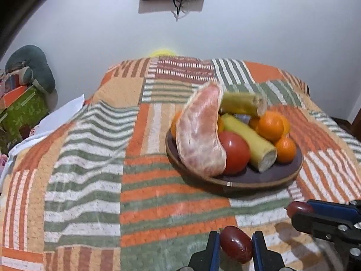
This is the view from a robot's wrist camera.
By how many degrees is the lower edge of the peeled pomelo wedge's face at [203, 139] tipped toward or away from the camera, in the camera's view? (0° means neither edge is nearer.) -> toward by 11 degrees
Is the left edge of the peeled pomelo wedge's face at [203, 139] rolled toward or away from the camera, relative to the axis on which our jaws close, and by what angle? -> toward by 16 degrees
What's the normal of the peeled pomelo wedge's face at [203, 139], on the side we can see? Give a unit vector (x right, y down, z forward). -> x=-0.02, y=-0.21, z=-0.98
